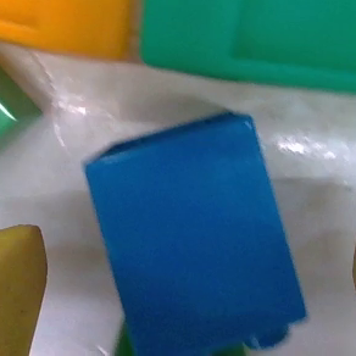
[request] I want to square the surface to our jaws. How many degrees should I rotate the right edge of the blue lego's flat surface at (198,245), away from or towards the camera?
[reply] Turn it towards the camera by 1 deg
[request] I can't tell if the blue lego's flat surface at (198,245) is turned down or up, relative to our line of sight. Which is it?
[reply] Down
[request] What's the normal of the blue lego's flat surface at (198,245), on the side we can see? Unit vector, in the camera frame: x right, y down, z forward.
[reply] (-0.02, 0.24, -0.97)
